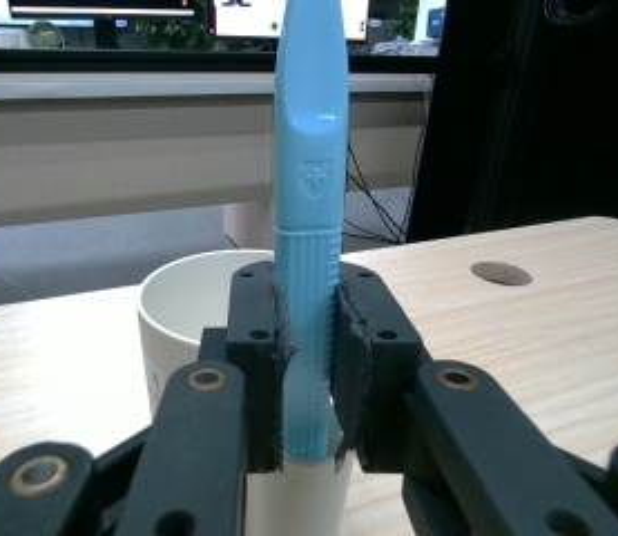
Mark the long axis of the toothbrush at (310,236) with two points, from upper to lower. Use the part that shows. (312,0) and (307,459)
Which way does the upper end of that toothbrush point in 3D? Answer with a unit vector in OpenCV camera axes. [0.01, -0.95, -0.31]
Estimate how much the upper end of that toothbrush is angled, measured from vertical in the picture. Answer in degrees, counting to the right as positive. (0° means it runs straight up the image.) 1
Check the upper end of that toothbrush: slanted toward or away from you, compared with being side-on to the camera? Toward
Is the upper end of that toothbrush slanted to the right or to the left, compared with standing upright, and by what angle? 2° left
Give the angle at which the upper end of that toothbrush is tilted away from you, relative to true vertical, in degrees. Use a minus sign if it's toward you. 7
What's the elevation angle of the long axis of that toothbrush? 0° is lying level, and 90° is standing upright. 83°
